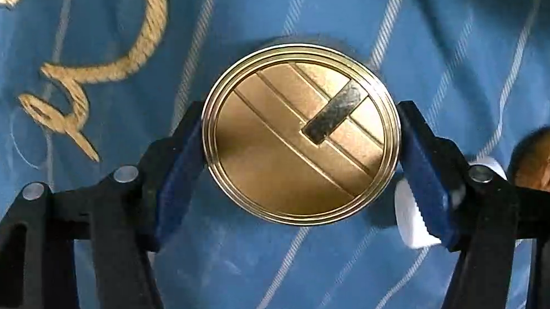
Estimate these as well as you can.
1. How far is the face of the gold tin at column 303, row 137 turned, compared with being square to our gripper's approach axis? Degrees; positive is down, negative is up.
-14
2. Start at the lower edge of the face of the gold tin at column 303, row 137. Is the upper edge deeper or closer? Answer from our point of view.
Closer.
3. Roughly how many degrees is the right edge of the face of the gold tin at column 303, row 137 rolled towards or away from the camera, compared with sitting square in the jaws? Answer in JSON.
{"direction": "none", "degrees": 0}
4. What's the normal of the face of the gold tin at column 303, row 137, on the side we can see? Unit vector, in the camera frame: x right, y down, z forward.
(-0.05, 0.43, -0.90)
